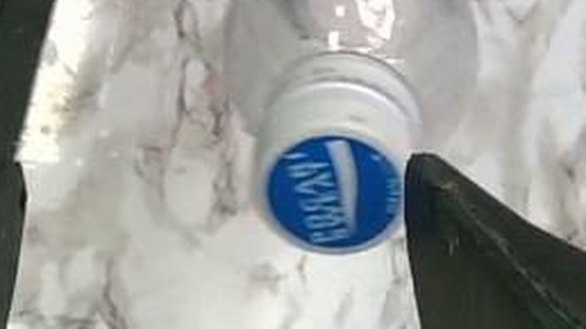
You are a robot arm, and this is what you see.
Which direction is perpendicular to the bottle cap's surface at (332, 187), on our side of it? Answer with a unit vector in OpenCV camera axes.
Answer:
[-0.10, 0.58, -0.81]
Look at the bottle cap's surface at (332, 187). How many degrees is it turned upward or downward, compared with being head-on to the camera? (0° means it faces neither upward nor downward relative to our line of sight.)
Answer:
37° down
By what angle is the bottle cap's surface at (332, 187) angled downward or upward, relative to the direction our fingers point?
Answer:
21° up
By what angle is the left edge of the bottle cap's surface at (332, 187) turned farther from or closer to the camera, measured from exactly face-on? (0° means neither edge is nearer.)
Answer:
5° farther
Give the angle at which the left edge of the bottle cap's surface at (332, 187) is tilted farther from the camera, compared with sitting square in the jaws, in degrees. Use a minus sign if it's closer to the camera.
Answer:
9
